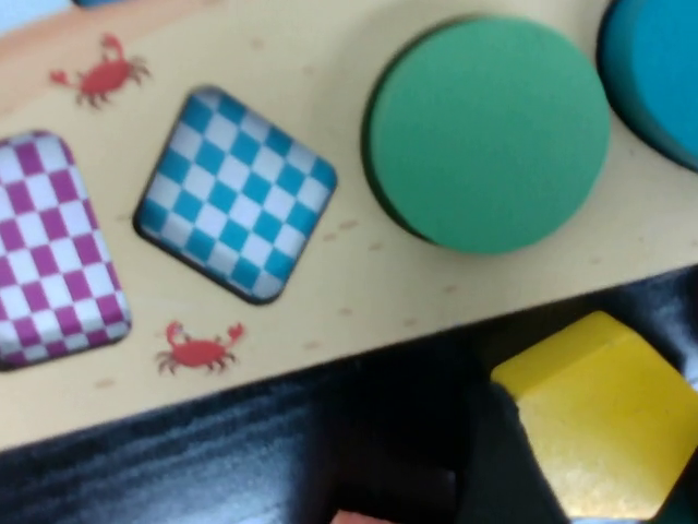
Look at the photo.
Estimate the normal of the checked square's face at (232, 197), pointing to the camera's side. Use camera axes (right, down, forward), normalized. (0.09, 0.22, -0.97)
